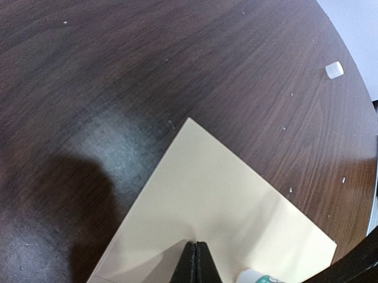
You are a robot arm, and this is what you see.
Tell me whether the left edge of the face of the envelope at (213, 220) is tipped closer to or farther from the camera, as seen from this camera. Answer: closer
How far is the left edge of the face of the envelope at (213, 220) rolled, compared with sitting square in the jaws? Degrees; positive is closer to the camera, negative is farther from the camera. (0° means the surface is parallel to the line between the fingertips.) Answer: 28
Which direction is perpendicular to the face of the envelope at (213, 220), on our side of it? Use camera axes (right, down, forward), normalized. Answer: x=0.43, y=-0.18, z=-0.88
